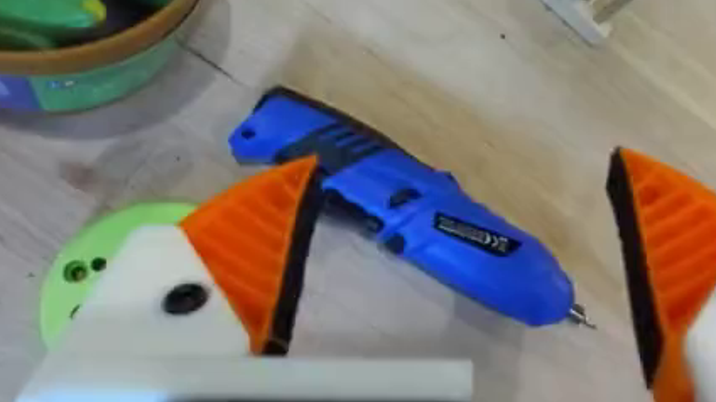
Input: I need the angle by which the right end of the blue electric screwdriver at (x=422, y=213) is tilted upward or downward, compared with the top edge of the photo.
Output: downward by 35°
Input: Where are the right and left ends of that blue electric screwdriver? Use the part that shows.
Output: (x=591, y=331) and (x=258, y=98)
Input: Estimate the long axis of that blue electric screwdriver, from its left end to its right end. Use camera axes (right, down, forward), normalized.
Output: [0.82, 0.57, 0.07]
